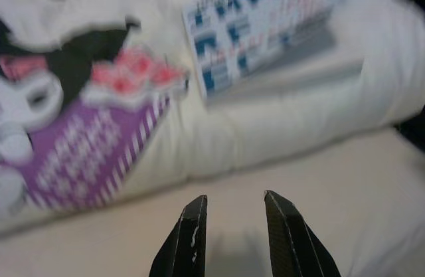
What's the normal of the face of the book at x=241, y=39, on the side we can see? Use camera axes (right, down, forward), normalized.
x=-0.35, y=-0.60, z=-0.72
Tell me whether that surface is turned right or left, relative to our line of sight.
Left
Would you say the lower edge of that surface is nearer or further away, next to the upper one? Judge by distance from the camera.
Nearer
